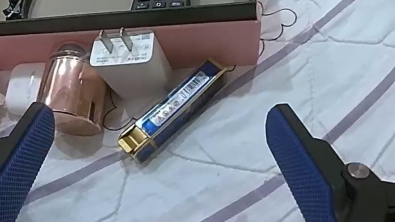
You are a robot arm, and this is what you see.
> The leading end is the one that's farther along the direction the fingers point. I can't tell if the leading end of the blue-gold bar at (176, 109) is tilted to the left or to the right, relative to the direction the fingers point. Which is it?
right
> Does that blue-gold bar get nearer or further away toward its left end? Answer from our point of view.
nearer
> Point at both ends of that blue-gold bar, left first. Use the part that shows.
(126, 153) and (224, 63)
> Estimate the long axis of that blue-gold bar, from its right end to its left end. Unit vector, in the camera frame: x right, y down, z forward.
x=-0.70, y=0.68, z=-0.21
